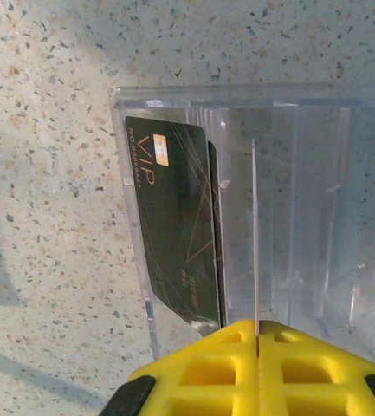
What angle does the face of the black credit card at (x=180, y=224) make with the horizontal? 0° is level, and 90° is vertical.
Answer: 28°
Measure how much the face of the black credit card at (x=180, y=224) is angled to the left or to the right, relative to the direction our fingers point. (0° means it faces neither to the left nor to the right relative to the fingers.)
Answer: 27° left
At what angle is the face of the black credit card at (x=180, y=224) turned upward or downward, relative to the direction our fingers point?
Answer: 2° up
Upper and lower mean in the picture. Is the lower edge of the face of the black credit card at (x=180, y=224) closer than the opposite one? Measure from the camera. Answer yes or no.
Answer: no
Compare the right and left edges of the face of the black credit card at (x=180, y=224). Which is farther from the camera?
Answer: left
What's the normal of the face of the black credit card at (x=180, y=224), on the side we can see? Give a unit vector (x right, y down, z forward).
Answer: (-0.60, 0.37, -0.71)
